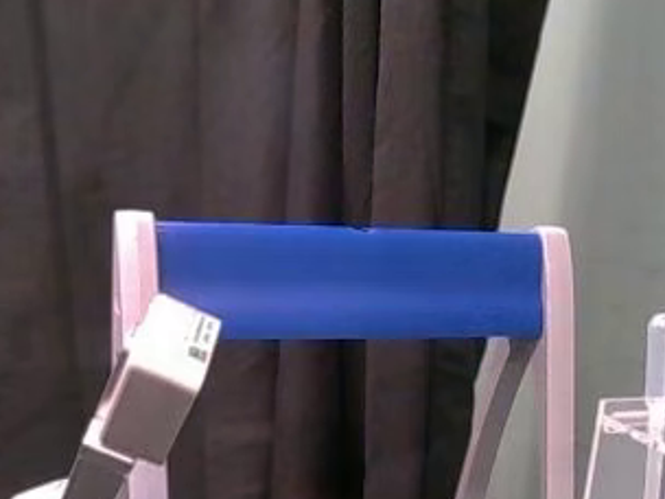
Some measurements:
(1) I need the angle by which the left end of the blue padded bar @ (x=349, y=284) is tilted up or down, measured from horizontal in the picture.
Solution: 2° up
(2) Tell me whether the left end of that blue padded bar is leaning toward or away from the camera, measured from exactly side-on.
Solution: toward
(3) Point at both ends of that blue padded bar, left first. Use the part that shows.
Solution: (x=155, y=276) and (x=545, y=293)
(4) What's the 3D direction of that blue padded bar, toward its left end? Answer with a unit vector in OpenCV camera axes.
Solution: (-0.94, -0.05, -0.34)
